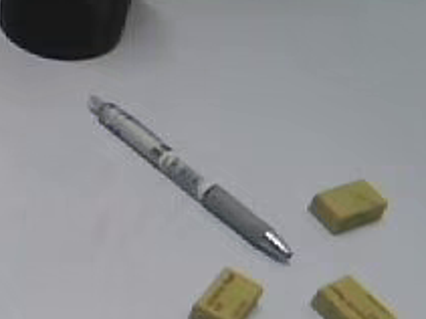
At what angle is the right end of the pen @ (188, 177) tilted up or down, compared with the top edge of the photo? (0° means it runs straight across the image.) 38° down
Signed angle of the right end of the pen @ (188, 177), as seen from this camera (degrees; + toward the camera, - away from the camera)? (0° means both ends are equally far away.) 28
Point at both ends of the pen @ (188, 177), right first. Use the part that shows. (290, 258) and (89, 99)
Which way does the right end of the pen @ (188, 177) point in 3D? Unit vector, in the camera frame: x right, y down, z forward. [0.70, 0.56, -0.45]
